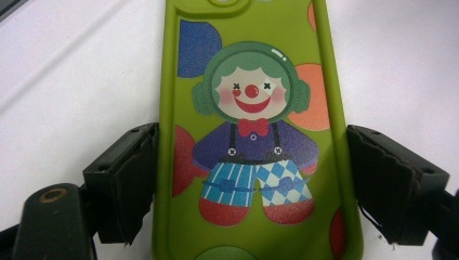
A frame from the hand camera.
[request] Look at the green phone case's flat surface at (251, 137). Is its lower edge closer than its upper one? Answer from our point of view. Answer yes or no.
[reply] yes
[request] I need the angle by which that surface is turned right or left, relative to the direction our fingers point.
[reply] 0 deg
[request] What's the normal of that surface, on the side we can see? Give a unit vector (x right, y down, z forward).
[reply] x=0.01, y=-0.27, z=-0.96
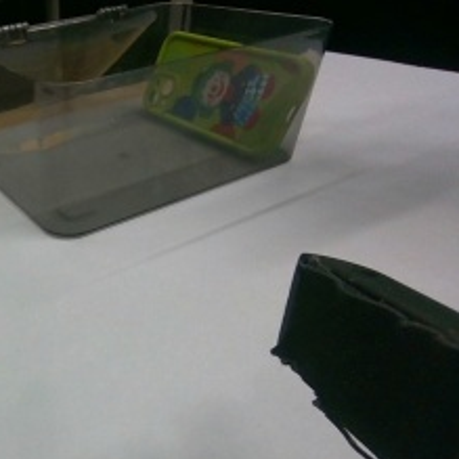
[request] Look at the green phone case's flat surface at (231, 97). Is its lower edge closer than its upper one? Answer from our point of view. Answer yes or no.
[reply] no
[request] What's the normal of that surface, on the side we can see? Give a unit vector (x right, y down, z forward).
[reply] x=0.73, y=0.45, z=-0.51
